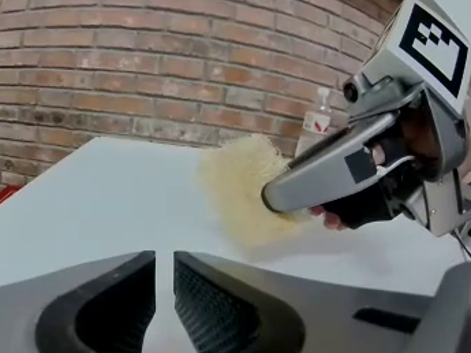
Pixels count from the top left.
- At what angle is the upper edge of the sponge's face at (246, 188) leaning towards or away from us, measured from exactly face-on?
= 6° away
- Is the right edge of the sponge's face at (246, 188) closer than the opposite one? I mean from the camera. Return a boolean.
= False
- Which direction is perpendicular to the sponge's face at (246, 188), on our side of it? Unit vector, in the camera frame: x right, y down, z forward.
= x=0.19, y=-0.16, z=-0.97
